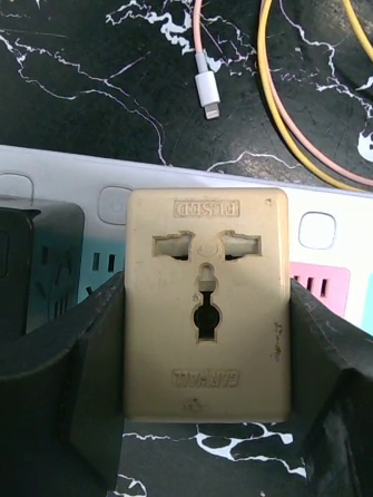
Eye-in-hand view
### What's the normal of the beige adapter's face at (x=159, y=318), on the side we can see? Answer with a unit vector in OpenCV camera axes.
x=-0.09, y=-0.10, z=-0.99

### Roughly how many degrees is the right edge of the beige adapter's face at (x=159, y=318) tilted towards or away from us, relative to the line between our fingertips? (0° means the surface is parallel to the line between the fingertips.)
Towards by 1°.

